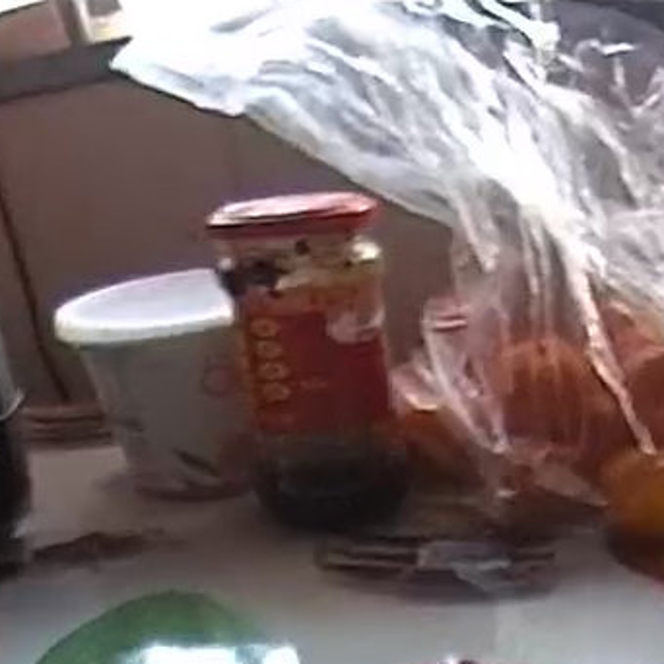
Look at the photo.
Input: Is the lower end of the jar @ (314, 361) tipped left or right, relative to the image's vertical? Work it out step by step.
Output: Ends: lower (340, 530); upper (284, 195)
Result: Right.
